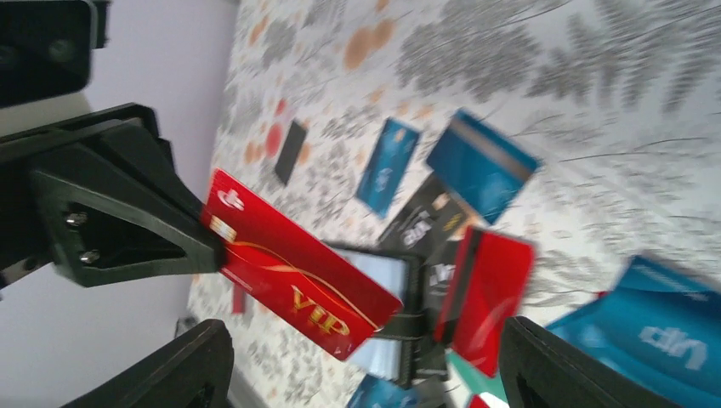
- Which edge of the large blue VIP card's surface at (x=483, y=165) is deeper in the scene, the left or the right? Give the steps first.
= Normal (right, down, forward): (-0.77, -0.15, -0.62)
Result: left
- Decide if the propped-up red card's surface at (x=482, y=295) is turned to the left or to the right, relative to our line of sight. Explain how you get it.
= Normal (right, down, forward): (-0.78, -0.16, -0.60)
Result: left
